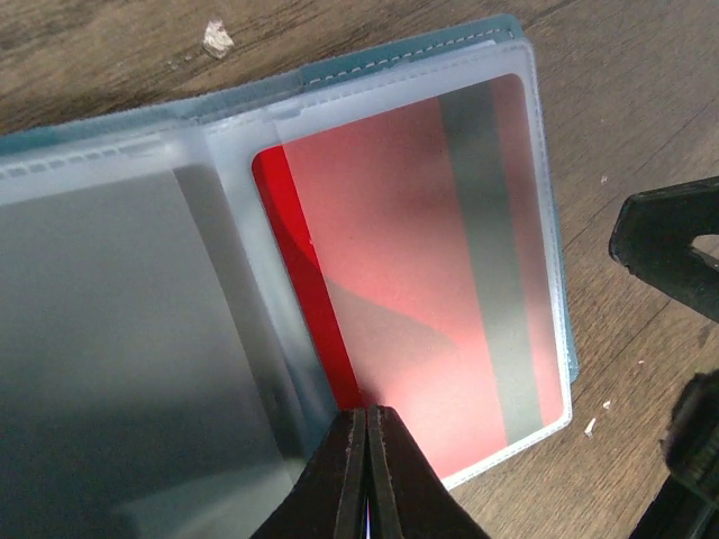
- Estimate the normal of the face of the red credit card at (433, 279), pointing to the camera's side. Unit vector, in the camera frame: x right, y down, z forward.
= (0.29, 0.28, -0.91)
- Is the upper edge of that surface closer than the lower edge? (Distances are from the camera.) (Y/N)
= Y
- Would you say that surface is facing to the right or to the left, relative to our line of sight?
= right
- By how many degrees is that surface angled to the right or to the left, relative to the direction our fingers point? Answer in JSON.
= {"direction": "right", "degrees": 18}
